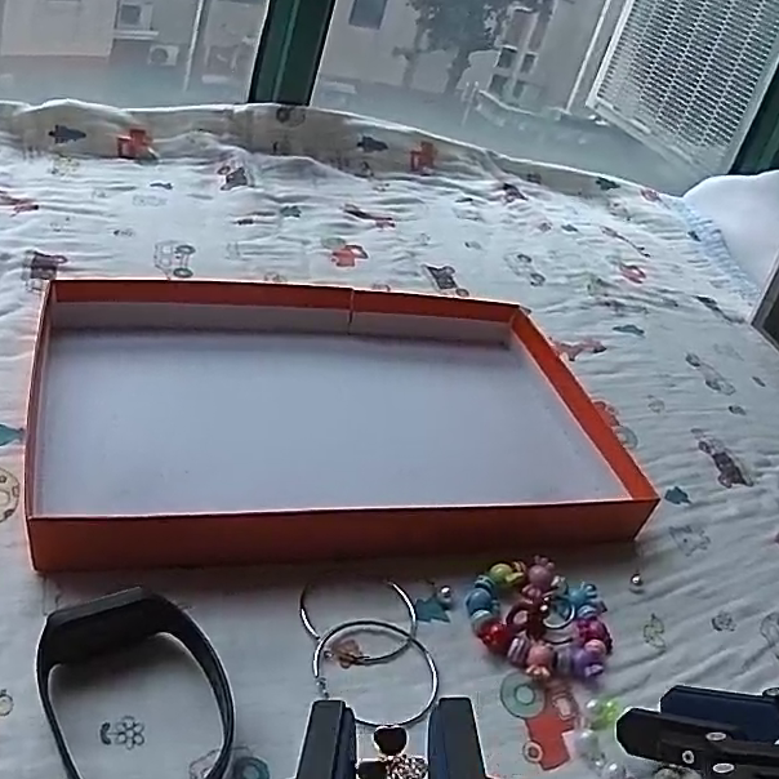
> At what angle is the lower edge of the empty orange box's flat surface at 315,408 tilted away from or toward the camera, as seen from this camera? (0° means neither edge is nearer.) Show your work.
Normal (right, down, forward): [0.25, -0.79, -0.56]
Result: 53° toward the camera.
